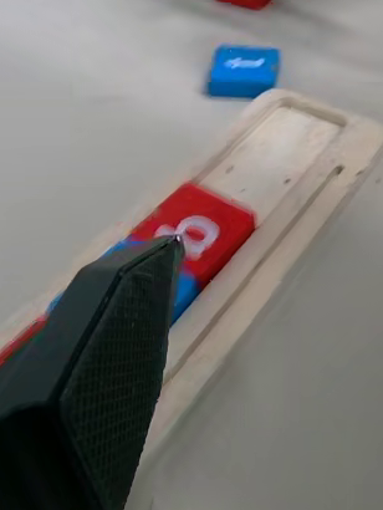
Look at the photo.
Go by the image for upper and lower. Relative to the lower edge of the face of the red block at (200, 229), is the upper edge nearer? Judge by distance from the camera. no
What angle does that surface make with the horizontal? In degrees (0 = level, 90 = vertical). 1 deg
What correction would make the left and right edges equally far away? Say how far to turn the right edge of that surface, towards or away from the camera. turn it 12 deg away from the camera
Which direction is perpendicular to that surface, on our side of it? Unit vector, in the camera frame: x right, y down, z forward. (-0.18, -0.62, -0.77)
